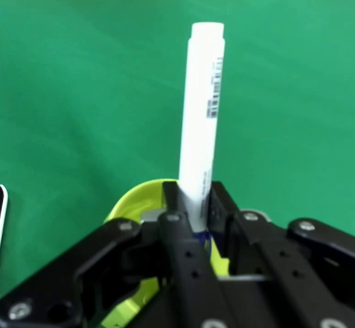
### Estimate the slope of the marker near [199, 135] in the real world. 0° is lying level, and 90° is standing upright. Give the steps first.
Ends: upper [207, 22]; lower [191, 240]
Axis, lower to upper (right, down, forward): (0.06, -0.95, -0.30)
Up: (0.41, -0.47, -0.79)
Result: 44°

